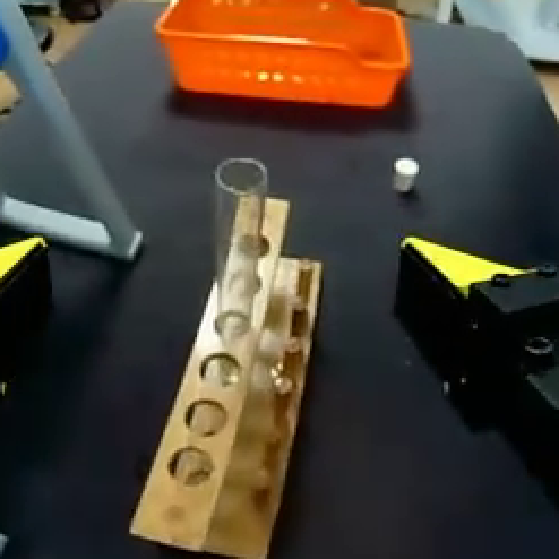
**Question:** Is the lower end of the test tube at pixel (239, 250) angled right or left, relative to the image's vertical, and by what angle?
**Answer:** Left by 3°

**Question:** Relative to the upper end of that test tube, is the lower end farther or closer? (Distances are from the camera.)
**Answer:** Farther

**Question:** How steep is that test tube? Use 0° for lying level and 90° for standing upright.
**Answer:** 86°

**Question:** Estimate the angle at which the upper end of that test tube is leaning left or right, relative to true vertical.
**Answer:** Right by 3°

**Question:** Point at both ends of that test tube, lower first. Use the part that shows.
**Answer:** (234, 341) and (244, 159)

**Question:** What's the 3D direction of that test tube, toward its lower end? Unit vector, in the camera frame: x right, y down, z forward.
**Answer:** x=-0.09, y=0.57, z=0.82

